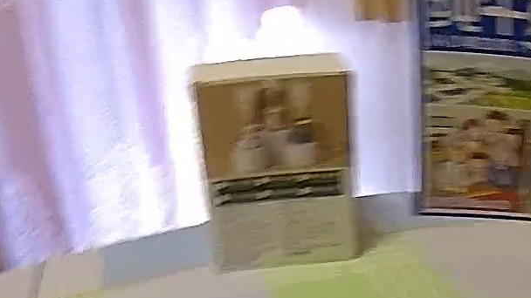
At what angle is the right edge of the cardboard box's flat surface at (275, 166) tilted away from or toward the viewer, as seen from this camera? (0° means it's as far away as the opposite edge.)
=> 4° away
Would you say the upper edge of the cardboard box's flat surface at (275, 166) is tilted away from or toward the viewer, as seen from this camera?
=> Toward
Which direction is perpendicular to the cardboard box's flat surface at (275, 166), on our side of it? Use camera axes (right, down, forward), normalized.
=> [0.06, 0.24, -0.97]
